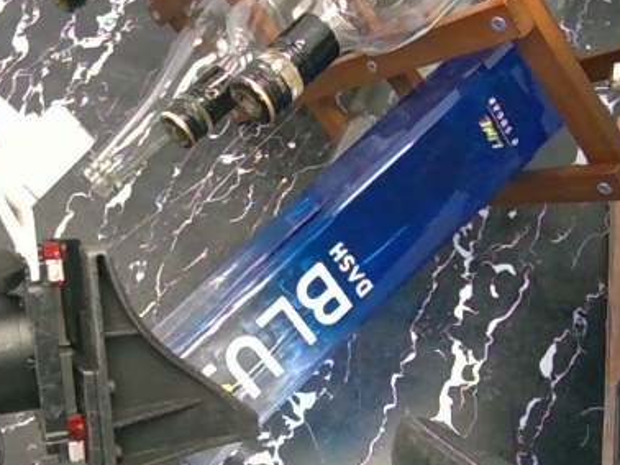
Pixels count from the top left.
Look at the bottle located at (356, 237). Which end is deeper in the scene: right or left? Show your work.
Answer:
Ends: right (532, 66); left (203, 385)
Axis, left to right (right, down, forward): x=0.68, y=-0.65, z=0.34
Result: right
